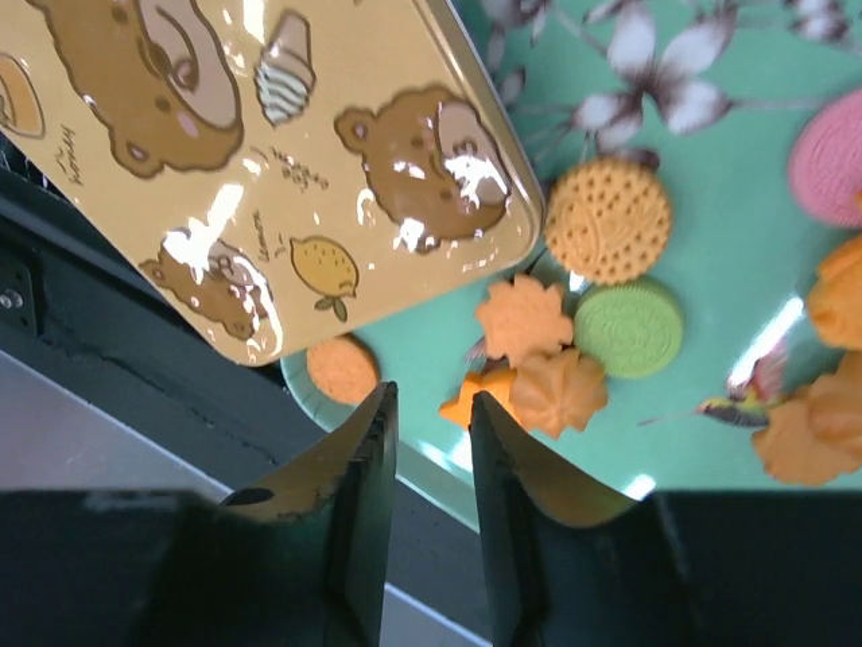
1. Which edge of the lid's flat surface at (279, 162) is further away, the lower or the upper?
Lower
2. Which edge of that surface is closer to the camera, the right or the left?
Right
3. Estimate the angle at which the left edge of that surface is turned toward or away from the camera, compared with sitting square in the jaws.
12 degrees away
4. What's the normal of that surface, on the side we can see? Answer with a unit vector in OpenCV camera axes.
x=-0.22, y=0.62, z=-0.75
